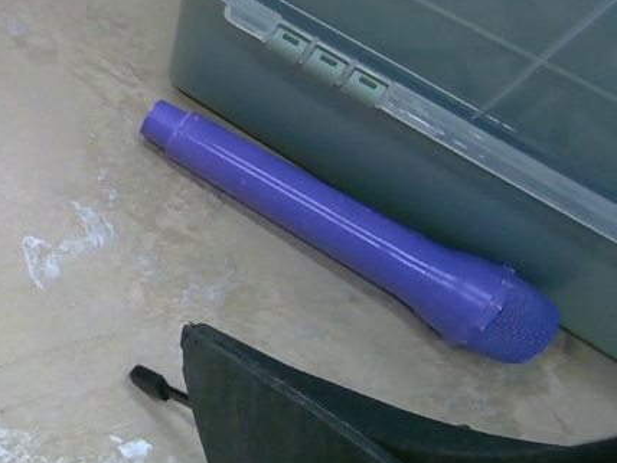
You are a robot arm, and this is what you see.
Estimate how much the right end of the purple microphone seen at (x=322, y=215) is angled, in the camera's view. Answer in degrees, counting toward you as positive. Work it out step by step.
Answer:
Ends: right (x=546, y=346); left (x=148, y=114)
Axis, left to right (right, down, forward): [0.84, 0.54, 0.06]
Result: -4
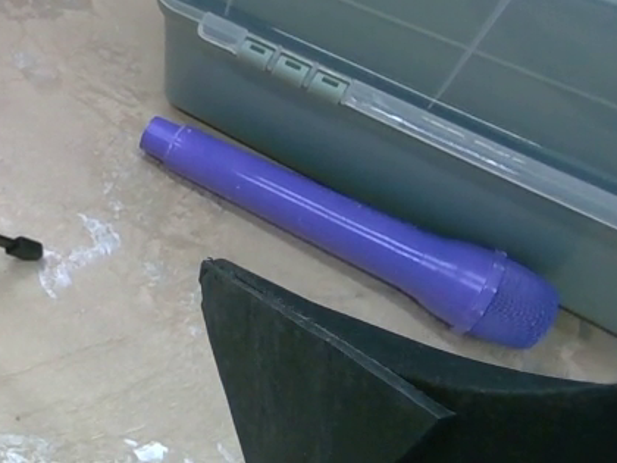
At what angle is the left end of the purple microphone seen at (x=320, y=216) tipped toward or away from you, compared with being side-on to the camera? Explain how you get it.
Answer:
Ends: left (x=144, y=131); right (x=550, y=326)
Axis, right to left (right, down, forward): [-0.89, -0.45, 0.04]
Result: Away by 2°
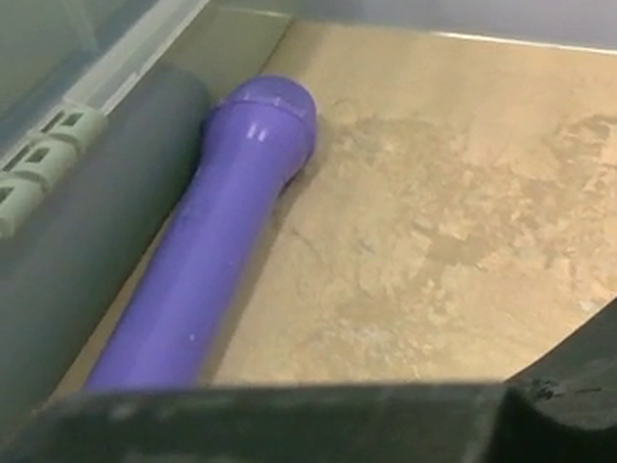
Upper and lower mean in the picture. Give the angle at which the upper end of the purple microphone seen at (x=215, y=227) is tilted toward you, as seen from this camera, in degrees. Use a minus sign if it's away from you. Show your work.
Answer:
Ends: upper (x=286, y=78); lower (x=134, y=397)
Axis, lower to upper (right, down, forward): [0.20, -0.73, 0.65]
Result: -41
